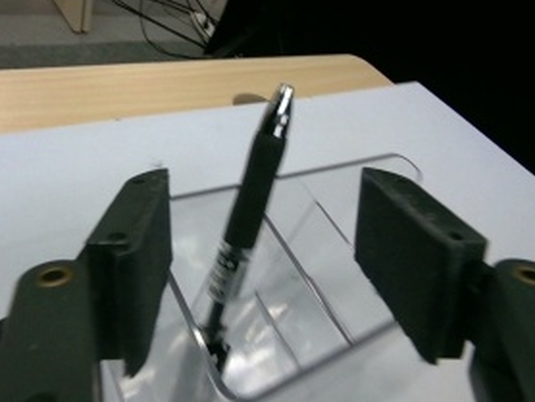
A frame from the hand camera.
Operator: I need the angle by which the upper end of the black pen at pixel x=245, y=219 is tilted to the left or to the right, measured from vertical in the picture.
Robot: to the right by 18°
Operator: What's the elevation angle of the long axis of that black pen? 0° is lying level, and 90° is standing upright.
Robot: 62°
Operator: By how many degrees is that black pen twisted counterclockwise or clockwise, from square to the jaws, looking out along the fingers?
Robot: clockwise by 16°
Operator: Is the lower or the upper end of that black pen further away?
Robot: the lower end
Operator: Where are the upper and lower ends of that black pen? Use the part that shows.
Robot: x=288, y=85 and x=199, y=363
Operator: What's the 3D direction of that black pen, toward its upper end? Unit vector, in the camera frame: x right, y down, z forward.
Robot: (0.30, -0.91, -0.27)
